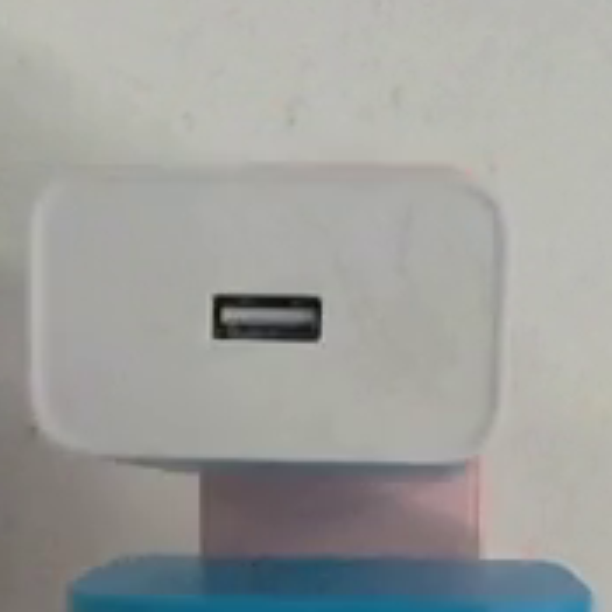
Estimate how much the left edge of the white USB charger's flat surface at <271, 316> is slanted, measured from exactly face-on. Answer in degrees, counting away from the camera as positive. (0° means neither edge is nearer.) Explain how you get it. Normal (right, down, forward): (-0.03, -0.18, -0.98)
Result: 3
